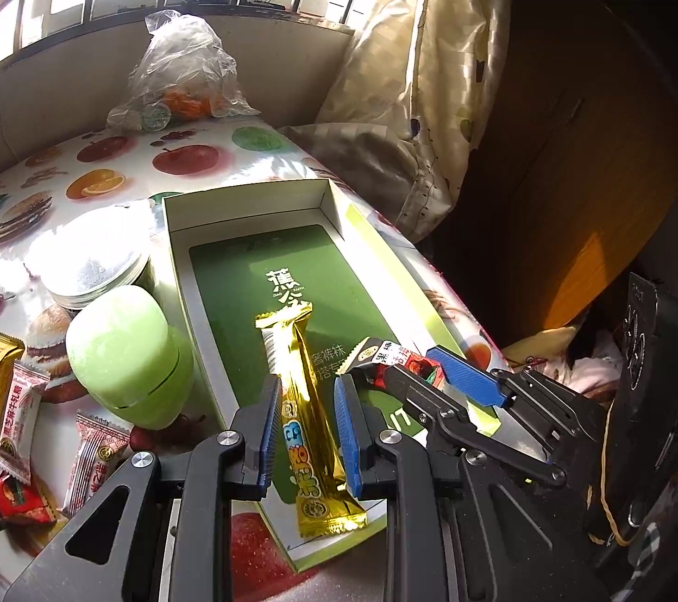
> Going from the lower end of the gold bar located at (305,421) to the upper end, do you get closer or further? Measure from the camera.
further
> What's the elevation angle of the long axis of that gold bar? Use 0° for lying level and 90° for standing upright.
6°
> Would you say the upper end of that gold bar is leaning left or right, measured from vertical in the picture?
left
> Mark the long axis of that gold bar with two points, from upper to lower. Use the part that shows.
(279,303) and (334,536)
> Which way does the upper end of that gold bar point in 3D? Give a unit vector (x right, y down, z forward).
(-0.28, -0.75, 0.59)
